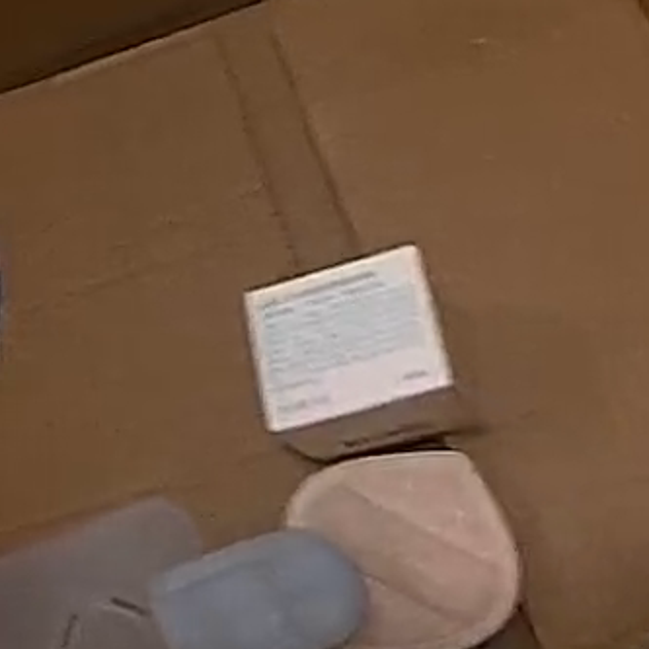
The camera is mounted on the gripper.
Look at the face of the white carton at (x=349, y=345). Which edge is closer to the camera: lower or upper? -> The lower edge
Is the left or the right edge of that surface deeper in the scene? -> The left edge
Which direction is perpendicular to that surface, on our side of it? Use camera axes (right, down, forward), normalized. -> x=-0.30, y=-0.25, z=-0.92
